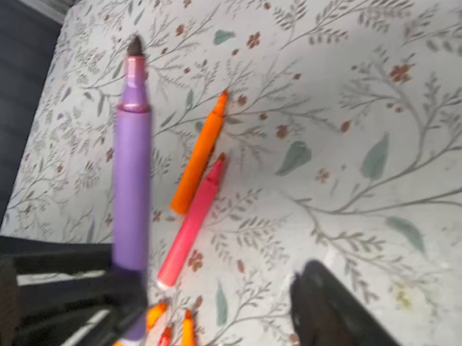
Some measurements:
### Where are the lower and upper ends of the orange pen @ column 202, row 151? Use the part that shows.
column 177, row 213 and column 227, row 91

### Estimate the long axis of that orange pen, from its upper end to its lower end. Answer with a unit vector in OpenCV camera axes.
(-0.41, 0.91, 0.00)

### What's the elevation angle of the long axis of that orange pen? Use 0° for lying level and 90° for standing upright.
2 degrees.

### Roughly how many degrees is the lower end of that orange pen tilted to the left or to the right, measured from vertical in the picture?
22 degrees left.

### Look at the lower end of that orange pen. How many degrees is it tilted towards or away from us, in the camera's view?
1 degree towards.

